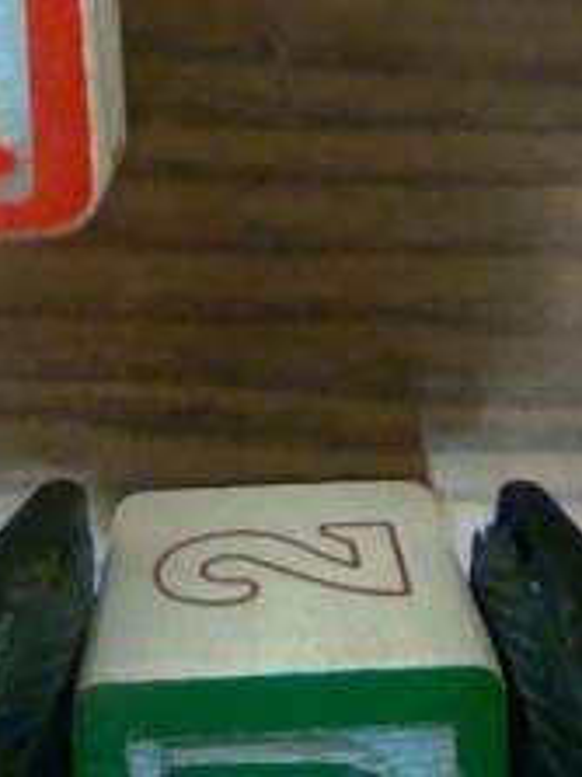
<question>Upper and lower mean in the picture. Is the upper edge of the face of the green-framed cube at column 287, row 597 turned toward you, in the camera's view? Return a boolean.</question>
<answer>false</answer>
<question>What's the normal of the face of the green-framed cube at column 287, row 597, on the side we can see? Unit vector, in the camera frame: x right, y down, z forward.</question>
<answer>[-0.04, -0.95, -0.32]</answer>
